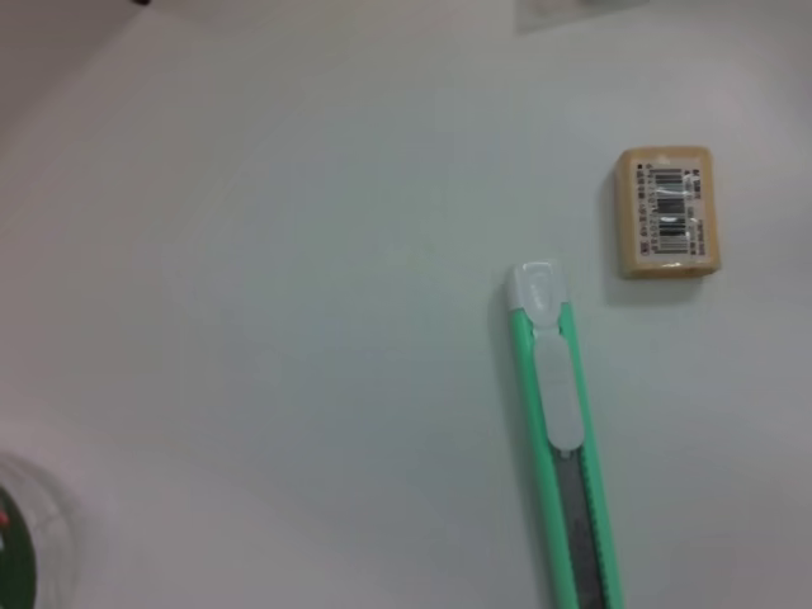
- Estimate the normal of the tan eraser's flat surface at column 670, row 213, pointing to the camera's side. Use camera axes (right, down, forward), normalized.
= x=-0.01, y=-0.19, z=-0.98
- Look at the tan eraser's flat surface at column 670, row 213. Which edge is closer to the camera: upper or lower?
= The lower edge.
